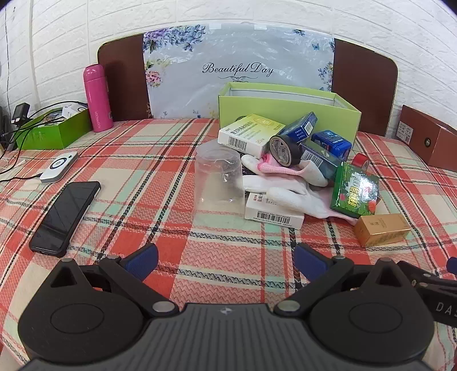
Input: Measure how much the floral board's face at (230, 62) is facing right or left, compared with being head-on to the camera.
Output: 5 degrees left
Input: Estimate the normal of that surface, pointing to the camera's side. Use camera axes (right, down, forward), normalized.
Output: x=-0.10, y=0.58, z=-0.81
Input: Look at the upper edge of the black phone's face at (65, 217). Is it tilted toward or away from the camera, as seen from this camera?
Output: Away from the camera
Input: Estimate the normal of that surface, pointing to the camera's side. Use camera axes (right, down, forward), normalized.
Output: x=0.01, y=-0.80, z=-0.60
